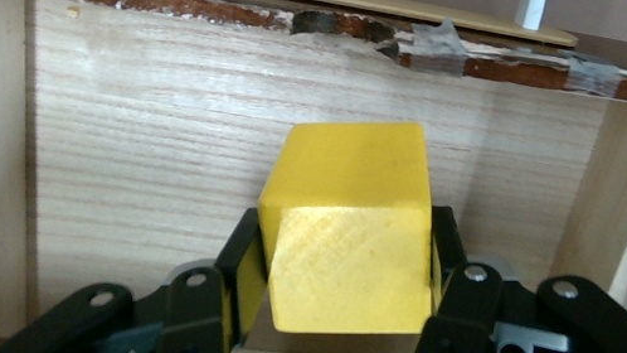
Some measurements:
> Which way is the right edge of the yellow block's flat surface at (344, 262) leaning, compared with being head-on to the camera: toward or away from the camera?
Toward.
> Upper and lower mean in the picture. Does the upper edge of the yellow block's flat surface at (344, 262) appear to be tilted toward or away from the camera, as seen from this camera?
Toward.
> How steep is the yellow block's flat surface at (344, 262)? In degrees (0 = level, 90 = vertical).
8°.
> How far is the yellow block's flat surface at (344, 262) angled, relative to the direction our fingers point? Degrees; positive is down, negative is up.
10
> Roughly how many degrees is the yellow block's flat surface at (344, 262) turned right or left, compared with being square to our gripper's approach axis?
Left by 5°.
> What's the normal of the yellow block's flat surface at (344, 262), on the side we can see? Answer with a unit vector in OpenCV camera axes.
(-0.19, 0.51, -0.84)
